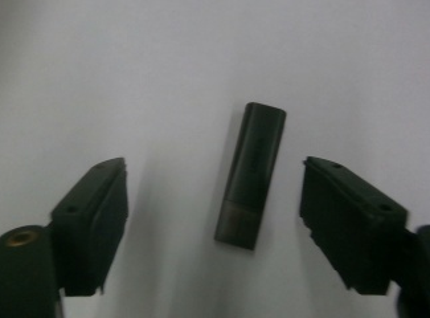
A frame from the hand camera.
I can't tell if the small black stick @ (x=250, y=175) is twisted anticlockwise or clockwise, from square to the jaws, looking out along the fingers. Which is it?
clockwise
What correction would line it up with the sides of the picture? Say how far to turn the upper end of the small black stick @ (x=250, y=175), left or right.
turn it left by 15°
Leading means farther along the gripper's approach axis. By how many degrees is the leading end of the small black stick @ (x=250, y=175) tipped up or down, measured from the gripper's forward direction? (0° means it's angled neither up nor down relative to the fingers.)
up by 55°
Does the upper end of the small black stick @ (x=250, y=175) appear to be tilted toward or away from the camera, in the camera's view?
away from the camera
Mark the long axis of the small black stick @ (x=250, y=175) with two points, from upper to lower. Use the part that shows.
(x=269, y=106) and (x=232, y=245)
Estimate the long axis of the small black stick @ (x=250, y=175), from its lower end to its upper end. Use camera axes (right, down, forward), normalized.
[0.28, -0.90, 0.32]
